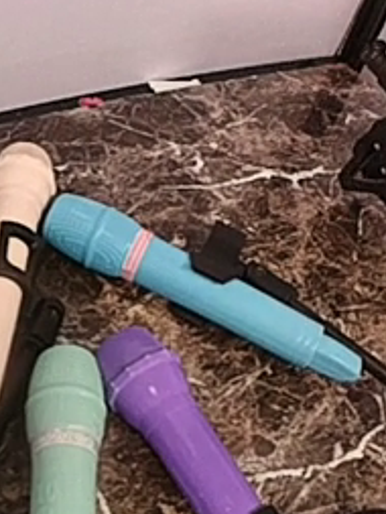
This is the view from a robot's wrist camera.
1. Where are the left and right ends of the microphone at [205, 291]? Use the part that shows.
[46, 214] and [360, 375]
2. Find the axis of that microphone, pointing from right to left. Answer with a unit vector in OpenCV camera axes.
[-0.90, -0.43, 0.02]
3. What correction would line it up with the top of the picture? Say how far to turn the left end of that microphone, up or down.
turn it 27° down
